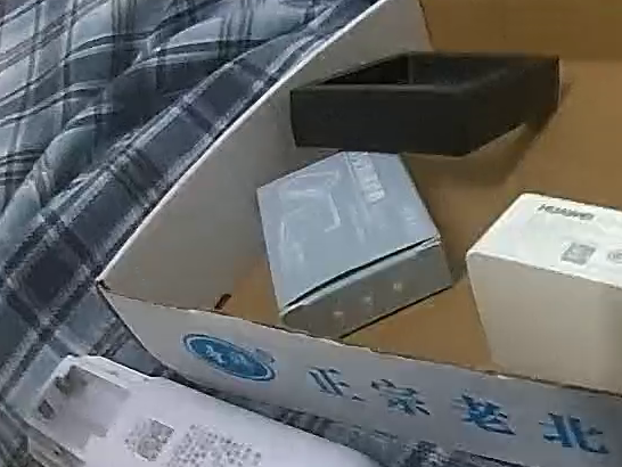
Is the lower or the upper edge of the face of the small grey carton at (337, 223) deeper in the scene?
upper
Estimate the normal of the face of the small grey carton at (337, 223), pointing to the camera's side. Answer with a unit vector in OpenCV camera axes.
x=-0.38, y=-0.73, z=-0.57
